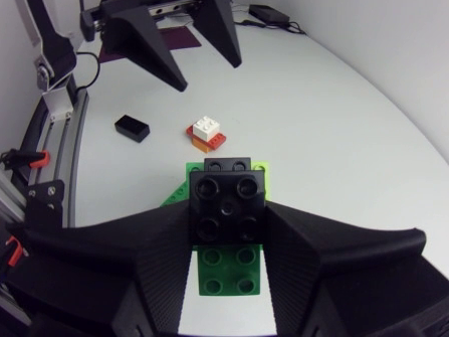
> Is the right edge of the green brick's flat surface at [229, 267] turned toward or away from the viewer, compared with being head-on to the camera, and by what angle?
Away by 2 degrees.
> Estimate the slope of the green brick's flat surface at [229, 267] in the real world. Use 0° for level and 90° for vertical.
39 degrees.
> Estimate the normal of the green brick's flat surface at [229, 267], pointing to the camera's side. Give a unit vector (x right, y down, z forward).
(0.01, 0.03, -1.00)
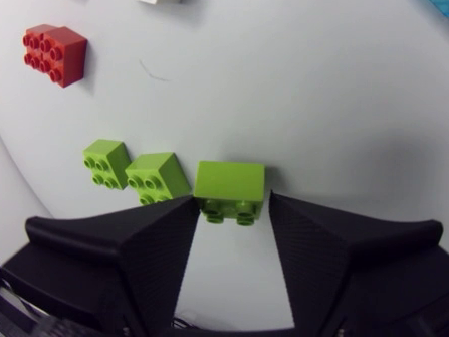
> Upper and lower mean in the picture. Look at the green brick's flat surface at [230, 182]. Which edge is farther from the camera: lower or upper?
Upper.
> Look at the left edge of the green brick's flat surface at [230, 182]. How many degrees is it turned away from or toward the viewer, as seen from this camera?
Away by 2 degrees.
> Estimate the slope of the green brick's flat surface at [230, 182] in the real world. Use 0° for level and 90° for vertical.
64 degrees.
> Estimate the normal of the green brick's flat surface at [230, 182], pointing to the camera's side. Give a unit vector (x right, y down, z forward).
(-0.06, -0.41, -0.91)
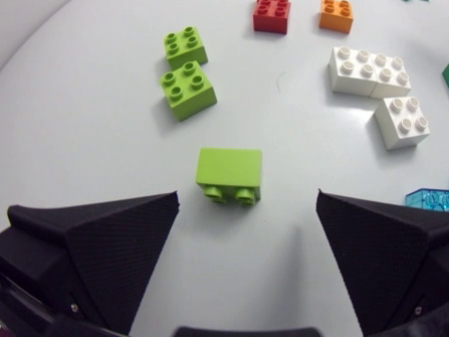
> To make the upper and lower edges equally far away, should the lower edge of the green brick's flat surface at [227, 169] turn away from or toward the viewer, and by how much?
Turn it away from the viewer by 19 degrees.
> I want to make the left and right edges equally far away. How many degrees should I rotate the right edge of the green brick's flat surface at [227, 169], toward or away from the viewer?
Turn it away from the viewer by 10 degrees.
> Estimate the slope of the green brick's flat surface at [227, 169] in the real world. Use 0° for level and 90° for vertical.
1 degree.
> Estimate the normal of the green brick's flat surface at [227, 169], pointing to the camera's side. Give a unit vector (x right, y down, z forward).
(-0.18, -0.32, -0.93)
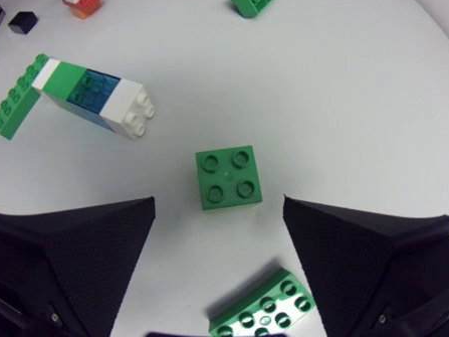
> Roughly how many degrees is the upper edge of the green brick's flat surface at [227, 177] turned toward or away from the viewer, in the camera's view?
Away by 14 degrees.
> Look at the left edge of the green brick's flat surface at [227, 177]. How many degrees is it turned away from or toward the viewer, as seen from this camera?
Toward by 2 degrees.
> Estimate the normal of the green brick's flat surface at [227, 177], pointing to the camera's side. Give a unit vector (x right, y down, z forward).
(0.01, -0.28, -0.96)
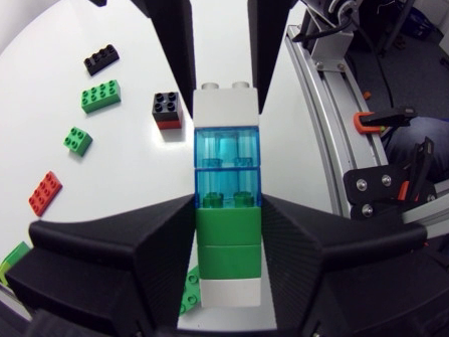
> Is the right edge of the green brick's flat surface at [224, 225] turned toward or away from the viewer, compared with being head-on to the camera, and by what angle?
Toward by 2 degrees.
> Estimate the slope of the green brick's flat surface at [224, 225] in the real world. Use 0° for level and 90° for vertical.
18 degrees.
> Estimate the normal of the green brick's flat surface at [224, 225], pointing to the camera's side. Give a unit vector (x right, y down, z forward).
(-0.03, -0.04, -1.00)
